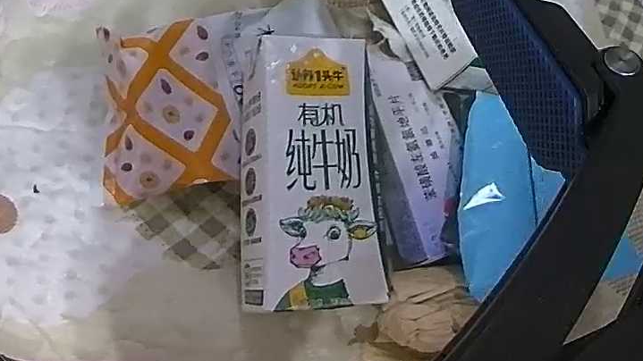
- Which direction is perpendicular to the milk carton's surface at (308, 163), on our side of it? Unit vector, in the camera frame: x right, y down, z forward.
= (0.31, -0.21, -0.93)
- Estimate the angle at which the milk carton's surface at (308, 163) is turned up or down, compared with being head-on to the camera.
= Up by 15 degrees
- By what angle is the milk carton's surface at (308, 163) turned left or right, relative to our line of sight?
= Right by 17 degrees
